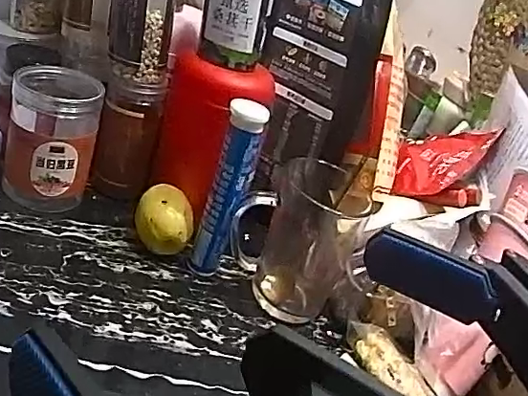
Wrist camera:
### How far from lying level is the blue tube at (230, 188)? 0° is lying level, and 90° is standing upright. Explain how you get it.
Ends: lower (199, 273); upper (255, 101)
Axis, upper to lower (right, down, forward): x=-0.34, y=0.84, z=0.41
Up: x=0.34, y=-0.84, z=-0.42
Result: 89°

